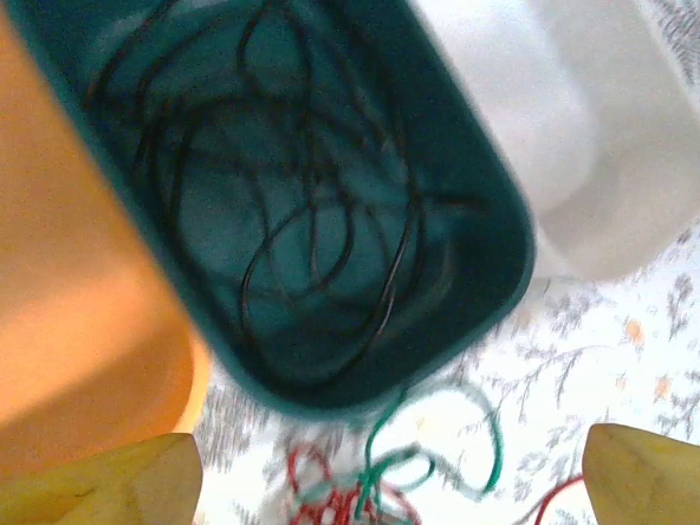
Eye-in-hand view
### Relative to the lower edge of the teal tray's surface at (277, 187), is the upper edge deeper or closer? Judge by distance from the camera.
Deeper

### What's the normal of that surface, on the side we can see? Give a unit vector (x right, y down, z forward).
[0.27, -0.18, -0.95]

